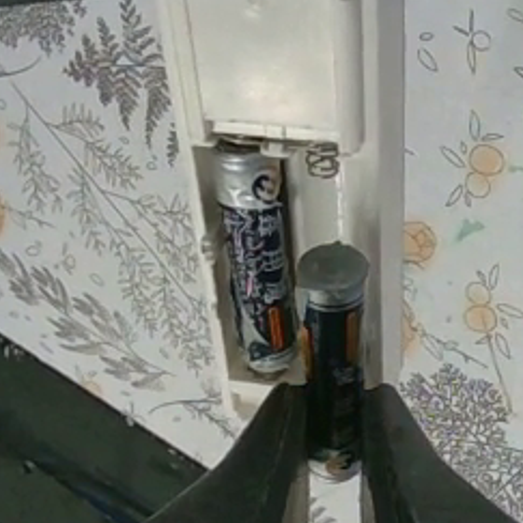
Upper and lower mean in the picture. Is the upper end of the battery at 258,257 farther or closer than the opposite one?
Closer
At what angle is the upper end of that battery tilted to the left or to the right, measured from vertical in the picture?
5° to the left
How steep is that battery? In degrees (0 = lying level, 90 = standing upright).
15°
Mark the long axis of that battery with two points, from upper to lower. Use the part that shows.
246,138 and 269,374
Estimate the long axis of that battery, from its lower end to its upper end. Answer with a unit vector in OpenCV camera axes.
(-0.07, -0.81, -0.58)
